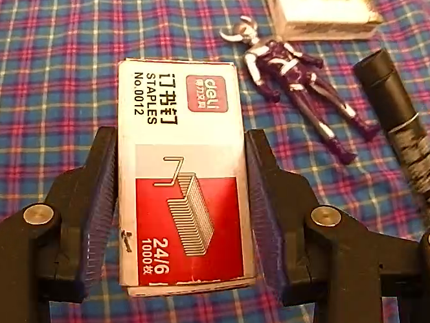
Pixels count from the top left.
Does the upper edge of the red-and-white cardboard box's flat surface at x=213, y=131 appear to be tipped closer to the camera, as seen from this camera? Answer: nope
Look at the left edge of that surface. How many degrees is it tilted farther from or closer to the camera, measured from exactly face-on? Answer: 12 deg closer
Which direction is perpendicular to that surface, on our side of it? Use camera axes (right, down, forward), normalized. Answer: x=0.20, y=-0.17, z=-0.96
